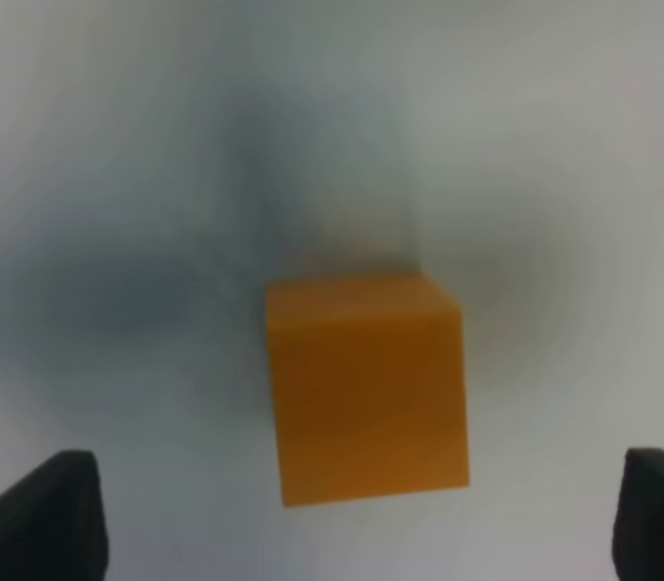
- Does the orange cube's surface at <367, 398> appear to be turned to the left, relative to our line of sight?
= no
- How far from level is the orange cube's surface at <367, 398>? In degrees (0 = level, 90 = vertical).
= 3°
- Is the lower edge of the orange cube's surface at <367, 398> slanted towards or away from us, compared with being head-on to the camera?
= away
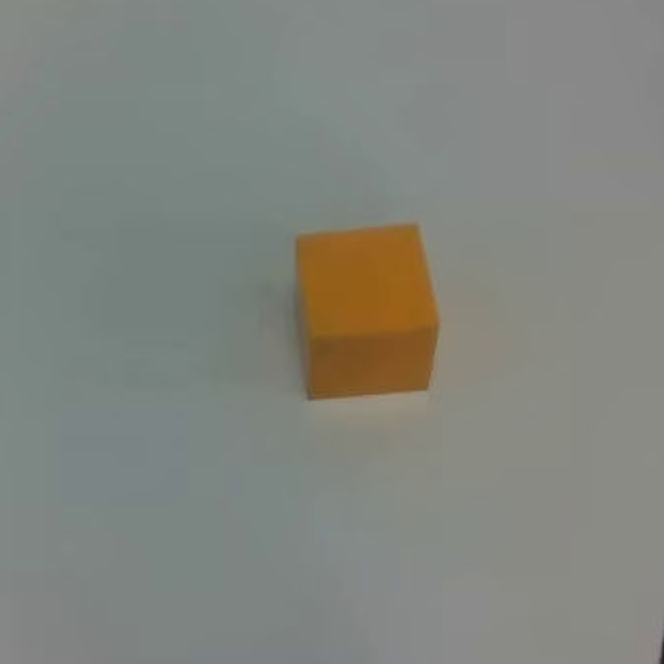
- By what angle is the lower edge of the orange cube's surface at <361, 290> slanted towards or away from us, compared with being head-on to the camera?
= towards by 35°
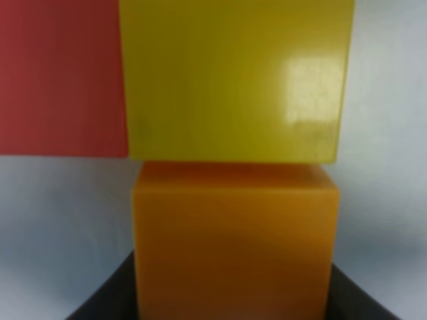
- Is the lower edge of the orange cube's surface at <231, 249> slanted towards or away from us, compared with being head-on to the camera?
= away
